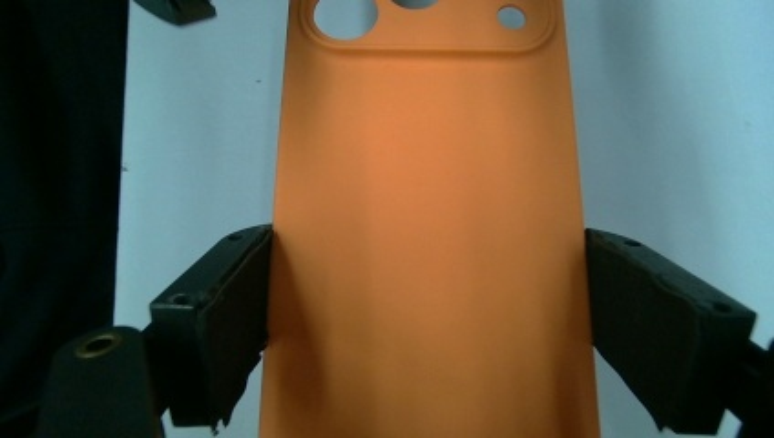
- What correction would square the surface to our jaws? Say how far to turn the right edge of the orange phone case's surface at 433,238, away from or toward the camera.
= Turn it 1 degree away from the camera.
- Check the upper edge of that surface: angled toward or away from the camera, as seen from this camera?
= Away.
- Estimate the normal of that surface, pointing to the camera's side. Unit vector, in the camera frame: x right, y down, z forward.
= (-0.01, -0.21, -0.98)
